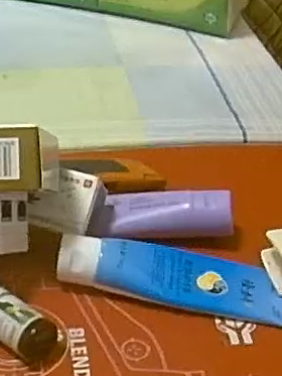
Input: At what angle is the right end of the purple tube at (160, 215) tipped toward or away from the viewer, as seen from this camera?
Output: 4° toward the viewer
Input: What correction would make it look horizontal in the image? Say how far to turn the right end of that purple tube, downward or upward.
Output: turn it 4° downward
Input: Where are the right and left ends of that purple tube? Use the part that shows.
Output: (232, 211) and (87, 220)
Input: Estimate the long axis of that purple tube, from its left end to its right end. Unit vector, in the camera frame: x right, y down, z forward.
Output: (0.99, -0.10, -0.09)
